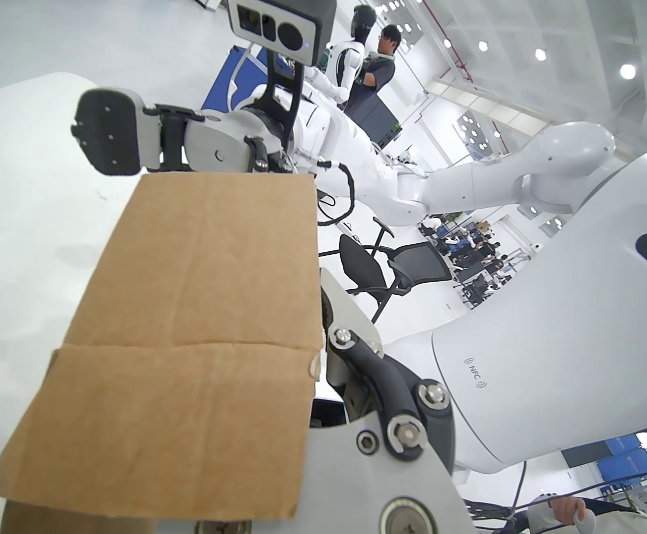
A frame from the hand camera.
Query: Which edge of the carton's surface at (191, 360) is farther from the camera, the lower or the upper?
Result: Upper.
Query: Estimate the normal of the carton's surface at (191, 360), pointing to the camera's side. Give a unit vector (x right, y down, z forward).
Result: (0.10, -0.62, -0.78)
